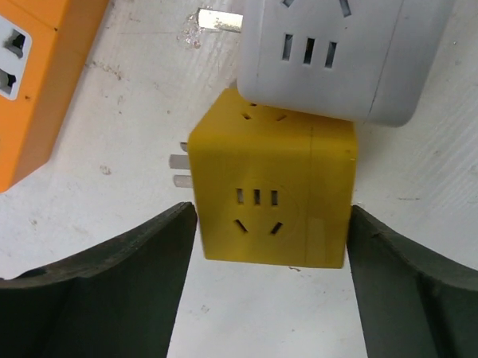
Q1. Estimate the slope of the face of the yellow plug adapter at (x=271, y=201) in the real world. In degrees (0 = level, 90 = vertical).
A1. 2 degrees

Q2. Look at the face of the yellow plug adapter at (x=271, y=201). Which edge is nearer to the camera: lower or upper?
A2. upper

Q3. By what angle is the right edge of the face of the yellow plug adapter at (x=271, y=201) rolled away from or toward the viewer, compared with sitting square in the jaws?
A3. 3 degrees toward

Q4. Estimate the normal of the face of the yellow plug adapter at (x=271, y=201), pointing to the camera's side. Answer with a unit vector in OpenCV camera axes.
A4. (-0.18, 0.53, -0.83)

